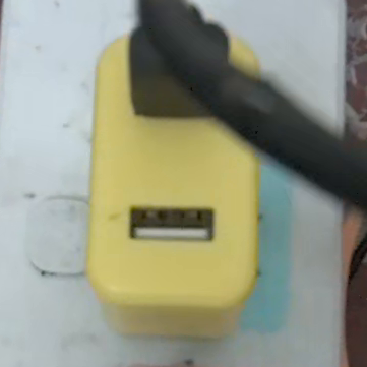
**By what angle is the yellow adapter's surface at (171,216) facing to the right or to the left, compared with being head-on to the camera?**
1 degree left

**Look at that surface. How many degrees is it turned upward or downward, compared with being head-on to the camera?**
12 degrees up

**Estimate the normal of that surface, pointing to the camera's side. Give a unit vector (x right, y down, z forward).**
x=0.01, y=-0.26, z=-0.97

